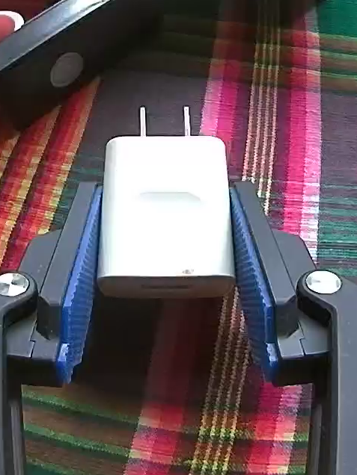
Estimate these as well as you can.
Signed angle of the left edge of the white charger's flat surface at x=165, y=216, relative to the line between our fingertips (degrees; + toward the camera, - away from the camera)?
2
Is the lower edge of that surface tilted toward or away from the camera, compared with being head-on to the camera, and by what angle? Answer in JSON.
{"direction": "toward", "degrees": 23}
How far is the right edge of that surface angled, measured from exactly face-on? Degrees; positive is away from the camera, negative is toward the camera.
3
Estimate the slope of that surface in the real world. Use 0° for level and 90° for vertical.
4 degrees
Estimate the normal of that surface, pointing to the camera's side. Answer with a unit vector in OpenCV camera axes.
(0.07, -0.35, -0.94)
